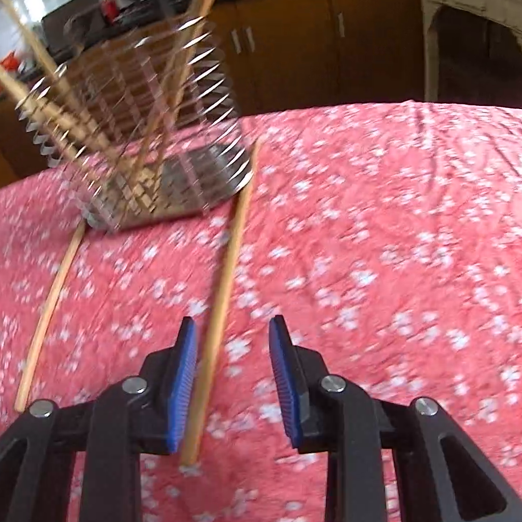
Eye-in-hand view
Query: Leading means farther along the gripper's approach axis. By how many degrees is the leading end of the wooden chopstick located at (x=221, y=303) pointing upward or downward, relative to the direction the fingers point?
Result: 37 degrees upward
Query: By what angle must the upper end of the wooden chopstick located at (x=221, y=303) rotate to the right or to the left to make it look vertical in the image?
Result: turn it 13 degrees to the left
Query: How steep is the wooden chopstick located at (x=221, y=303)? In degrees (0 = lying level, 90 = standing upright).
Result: 1 degree
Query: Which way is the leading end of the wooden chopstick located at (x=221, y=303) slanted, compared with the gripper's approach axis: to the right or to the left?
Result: to the right
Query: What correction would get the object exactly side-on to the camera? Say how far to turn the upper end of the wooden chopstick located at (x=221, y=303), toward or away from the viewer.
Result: turn it 38 degrees toward the viewer
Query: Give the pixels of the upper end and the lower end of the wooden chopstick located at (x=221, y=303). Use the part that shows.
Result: (x=258, y=139) and (x=184, y=465)
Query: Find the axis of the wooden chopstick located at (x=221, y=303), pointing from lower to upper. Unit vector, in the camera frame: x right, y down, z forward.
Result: (0.12, -0.79, 0.60)
